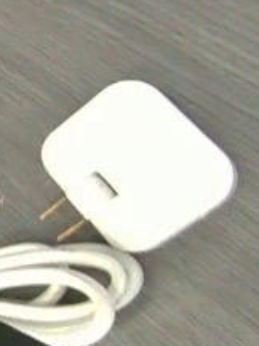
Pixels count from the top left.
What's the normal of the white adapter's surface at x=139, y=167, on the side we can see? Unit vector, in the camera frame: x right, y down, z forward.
[-0.22, -0.07, -0.97]

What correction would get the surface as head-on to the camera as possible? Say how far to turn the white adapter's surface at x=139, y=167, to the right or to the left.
turn it to the right by 12 deg

